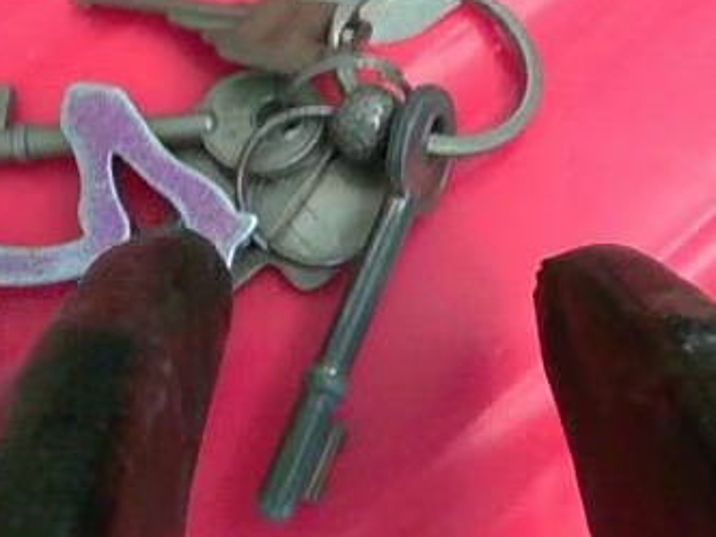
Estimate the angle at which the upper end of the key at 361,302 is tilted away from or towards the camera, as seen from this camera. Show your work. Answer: Ends: upper 443,89; lower 276,522
Axis, lower to upper (right, down, forward): x=0.35, y=-0.90, z=0.25
Result: 13 degrees away
